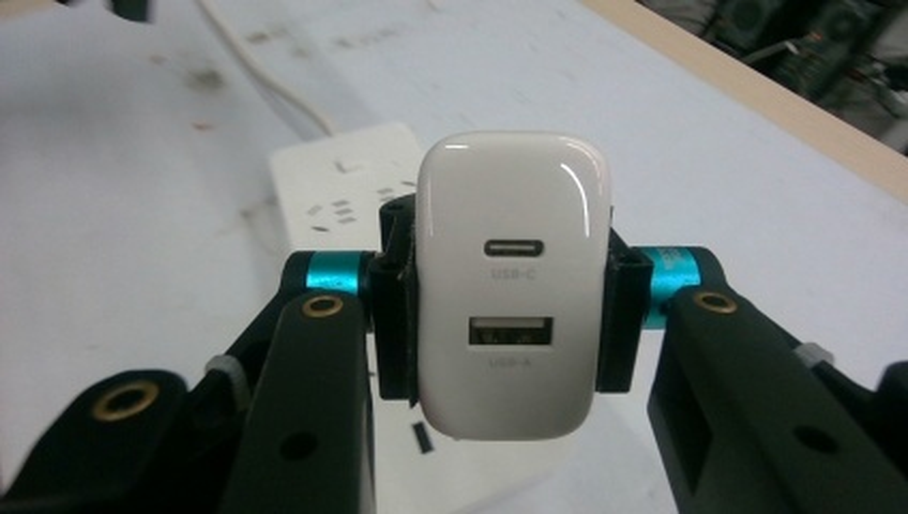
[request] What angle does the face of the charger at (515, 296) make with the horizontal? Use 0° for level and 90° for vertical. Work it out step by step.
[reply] Normal (right, down, forward): (-0.02, 0.14, -0.99)
Up: (0.04, -0.57, -0.82)
Result: 43 deg.
